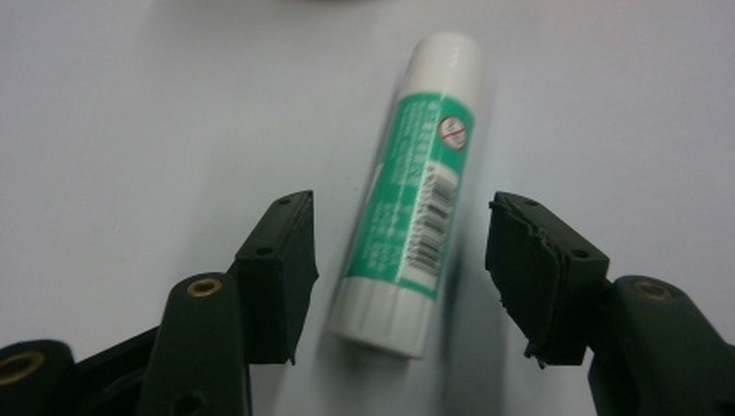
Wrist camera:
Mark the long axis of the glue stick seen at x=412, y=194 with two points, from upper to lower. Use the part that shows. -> x=451, y=32 and x=375, y=347
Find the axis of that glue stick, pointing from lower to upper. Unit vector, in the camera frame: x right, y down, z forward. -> x=0.25, y=-0.91, z=0.34
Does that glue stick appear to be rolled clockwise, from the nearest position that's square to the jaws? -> Yes
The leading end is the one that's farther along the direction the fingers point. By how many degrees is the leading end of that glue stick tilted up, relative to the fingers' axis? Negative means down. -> 52
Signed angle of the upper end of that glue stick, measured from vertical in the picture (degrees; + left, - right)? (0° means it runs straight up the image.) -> -13
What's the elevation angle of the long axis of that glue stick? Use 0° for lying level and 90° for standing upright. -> 1 degree
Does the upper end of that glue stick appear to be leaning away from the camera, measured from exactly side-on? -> Yes
